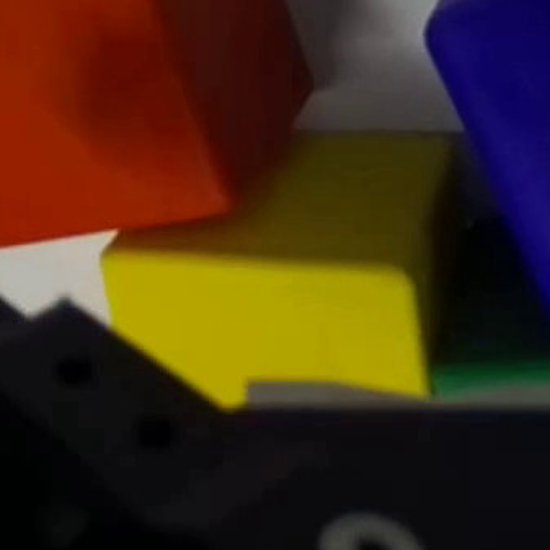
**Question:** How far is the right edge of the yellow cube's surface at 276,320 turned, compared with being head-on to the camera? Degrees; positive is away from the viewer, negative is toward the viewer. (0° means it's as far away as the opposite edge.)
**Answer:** -19

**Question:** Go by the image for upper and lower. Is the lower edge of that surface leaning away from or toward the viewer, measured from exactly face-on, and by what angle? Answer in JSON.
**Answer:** {"direction": "away", "degrees": 32}

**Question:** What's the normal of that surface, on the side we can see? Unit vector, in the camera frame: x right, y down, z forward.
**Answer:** (-0.28, 0.49, -0.83)

